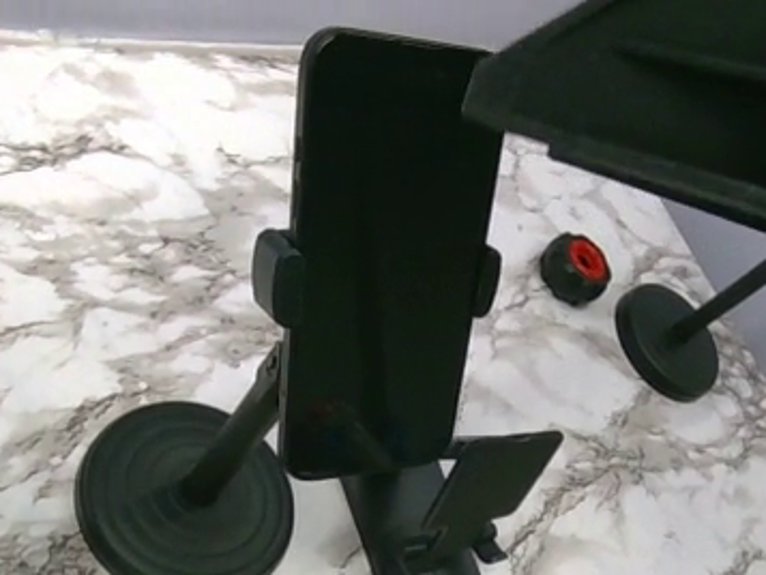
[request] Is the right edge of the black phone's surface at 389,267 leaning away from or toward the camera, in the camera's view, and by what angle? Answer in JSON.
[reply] {"direction": "away", "degrees": 26}
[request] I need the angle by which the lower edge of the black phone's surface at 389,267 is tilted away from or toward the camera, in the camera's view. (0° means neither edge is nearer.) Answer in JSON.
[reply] {"direction": "away", "degrees": 20}
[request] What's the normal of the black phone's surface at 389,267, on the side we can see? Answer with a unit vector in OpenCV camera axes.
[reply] (0.41, 0.33, -0.85)
